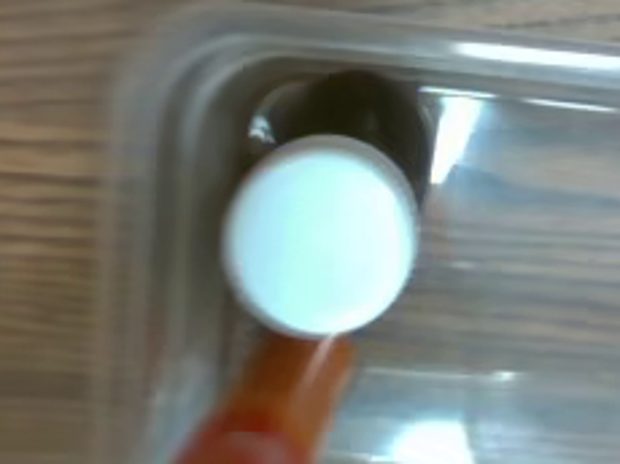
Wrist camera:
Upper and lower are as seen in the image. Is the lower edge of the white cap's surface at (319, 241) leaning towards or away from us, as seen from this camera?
away
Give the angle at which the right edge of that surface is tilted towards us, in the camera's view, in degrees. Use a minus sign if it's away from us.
7
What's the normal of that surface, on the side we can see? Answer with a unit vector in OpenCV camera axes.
[-0.13, 0.20, -0.97]
